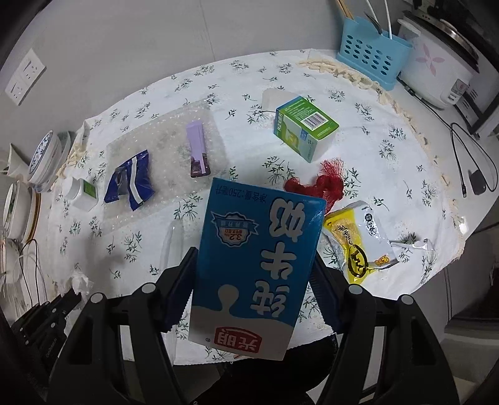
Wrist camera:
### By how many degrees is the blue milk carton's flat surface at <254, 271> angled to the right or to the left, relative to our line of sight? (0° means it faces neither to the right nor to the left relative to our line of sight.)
3 degrees left

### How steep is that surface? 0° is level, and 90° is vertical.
15 degrees

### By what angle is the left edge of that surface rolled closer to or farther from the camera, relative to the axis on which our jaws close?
3 degrees farther

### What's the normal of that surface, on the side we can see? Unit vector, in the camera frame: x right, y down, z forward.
(-0.08, -0.08, -0.99)

